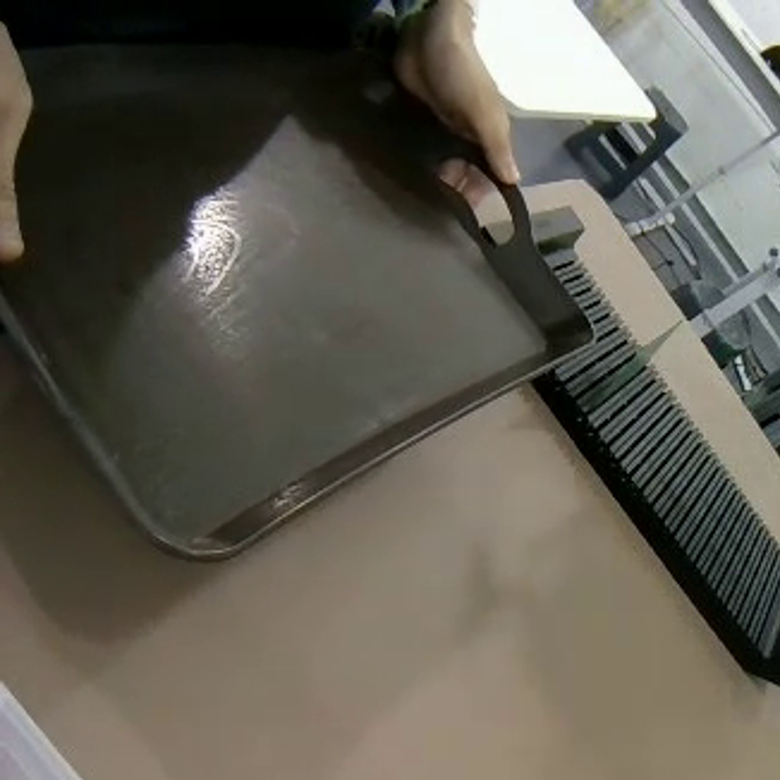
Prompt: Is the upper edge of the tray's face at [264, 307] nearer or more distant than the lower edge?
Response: More distant.

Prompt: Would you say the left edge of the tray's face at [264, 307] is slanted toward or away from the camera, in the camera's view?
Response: Toward.

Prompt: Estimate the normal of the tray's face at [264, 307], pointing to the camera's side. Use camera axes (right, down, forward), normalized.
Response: [0.55, -0.50, -0.67]

